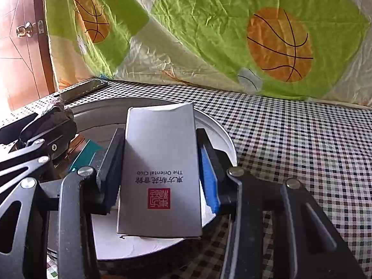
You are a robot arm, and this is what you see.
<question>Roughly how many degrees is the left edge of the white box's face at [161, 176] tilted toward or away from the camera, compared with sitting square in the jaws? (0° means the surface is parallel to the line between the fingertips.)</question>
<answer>away by 7 degrees</answer>
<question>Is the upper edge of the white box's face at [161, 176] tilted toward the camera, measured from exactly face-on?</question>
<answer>no</answer>
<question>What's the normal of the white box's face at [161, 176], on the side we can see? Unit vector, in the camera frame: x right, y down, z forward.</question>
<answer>[0.00, -0.37, -0.93]</answer>
